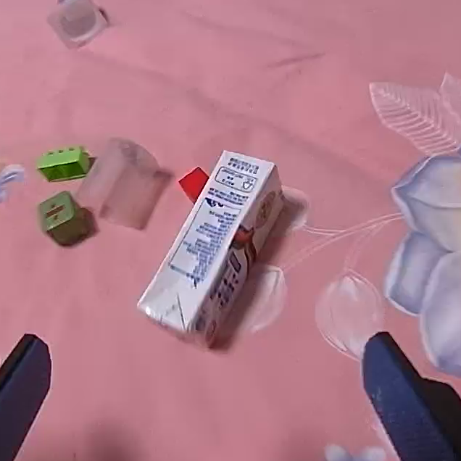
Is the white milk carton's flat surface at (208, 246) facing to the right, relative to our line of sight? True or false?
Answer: false
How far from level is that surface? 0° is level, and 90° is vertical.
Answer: 5°
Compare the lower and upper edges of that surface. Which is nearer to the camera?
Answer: lower
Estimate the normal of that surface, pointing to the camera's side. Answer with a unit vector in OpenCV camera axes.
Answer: x=-0.25, y=-0.45, z=-0.86
